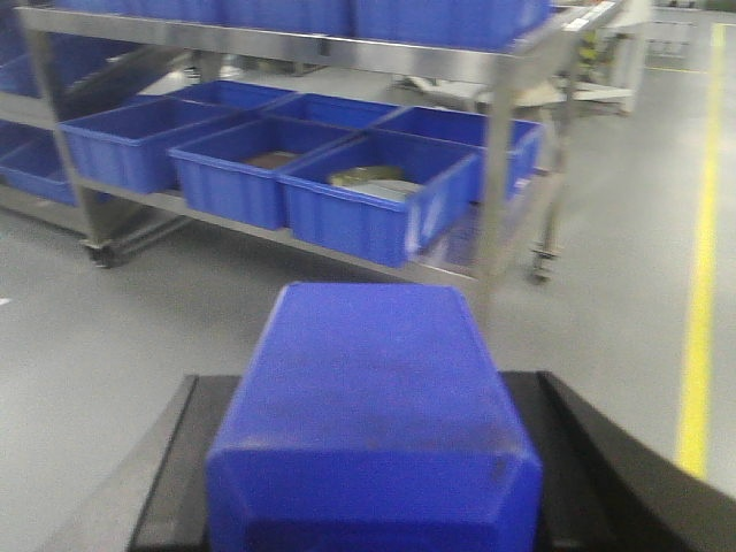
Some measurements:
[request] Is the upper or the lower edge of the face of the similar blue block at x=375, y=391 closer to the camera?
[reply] Lower.
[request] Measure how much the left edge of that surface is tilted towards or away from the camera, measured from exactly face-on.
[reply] 1 degree towards.
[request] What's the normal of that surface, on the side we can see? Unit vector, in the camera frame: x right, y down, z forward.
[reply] x=0.00, y=-0.93, z=-0.36
